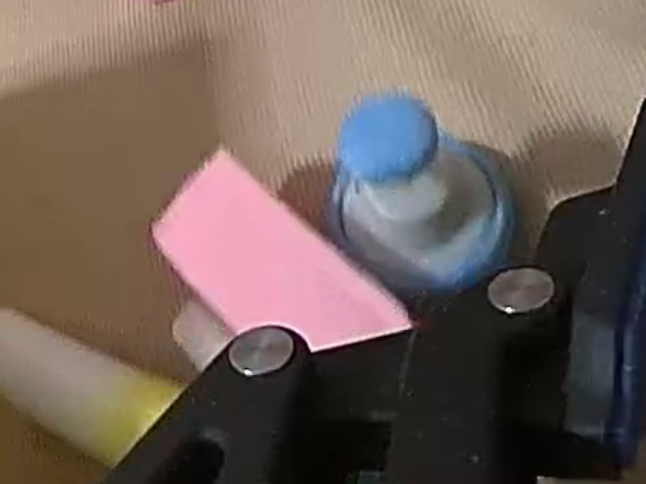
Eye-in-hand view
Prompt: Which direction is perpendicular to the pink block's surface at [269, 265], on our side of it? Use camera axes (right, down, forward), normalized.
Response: (-0.42, -0.31, -0.86)

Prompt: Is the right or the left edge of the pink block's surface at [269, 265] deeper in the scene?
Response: Left.

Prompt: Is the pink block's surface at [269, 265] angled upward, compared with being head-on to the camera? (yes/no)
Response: Yes.

